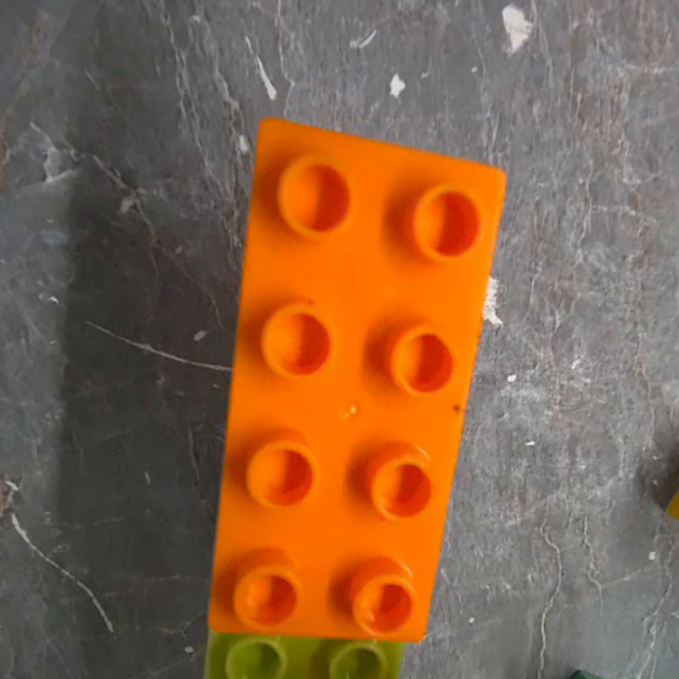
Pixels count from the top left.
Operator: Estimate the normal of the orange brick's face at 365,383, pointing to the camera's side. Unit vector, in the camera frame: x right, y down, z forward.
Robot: (-0.12, 0.09, -0.99)
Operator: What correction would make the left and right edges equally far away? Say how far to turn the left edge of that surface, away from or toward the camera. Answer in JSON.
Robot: {"turn": "toward", "degrees": 4}
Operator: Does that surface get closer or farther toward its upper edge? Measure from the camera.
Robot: Closer.
